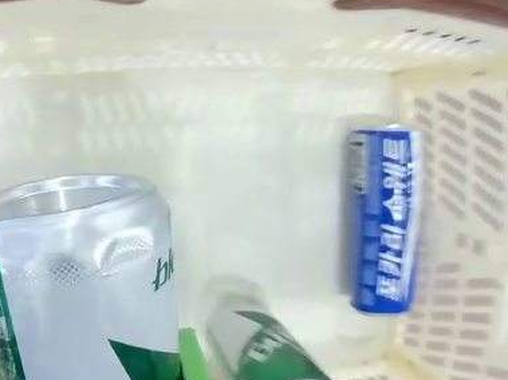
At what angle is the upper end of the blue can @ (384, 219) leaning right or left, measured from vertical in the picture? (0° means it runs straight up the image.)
Left by 1 degree
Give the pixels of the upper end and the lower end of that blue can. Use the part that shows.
(379, 125) and (381, 313)
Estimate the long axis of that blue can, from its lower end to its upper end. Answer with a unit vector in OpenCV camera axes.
x=-0.05, y=-1.00, z=-0.06
